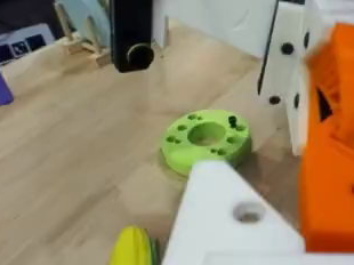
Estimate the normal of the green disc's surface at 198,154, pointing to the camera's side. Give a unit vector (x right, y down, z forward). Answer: x=-0.19, y=-0.77, z=-0.61
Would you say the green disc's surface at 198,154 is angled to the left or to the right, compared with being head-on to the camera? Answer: to the left
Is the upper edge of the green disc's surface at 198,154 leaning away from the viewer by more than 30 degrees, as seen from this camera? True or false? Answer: true
